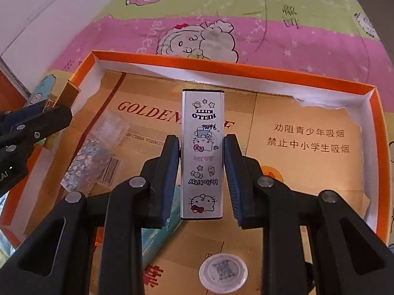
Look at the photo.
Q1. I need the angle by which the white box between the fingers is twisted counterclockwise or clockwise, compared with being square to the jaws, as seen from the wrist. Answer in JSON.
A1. {"direction": "none", "degrees": 0}

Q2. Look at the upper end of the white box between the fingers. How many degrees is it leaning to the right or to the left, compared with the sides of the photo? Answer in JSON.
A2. {"direction": "none", "degrees": 0}

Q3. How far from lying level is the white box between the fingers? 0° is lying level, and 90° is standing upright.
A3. 23 degrees.

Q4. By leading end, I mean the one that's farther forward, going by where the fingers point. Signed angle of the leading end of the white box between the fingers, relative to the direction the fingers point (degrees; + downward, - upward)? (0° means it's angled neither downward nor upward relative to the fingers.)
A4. -57

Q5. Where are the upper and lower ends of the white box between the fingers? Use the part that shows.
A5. (201,89) and (201,219)

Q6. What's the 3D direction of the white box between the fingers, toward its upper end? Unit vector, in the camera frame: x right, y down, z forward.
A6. [0.00, -1.00, 0.02]

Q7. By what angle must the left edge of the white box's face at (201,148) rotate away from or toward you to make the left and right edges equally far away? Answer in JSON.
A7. {"turn": "away", "degrees": 4}

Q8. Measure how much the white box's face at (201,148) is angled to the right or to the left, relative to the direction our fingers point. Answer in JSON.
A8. {"direction": "right", "degrees": 5}

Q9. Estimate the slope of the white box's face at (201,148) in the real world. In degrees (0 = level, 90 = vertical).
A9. 25 degrees.

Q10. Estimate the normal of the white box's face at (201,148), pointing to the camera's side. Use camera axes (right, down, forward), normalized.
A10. [0.06, -0.02, -1.00]

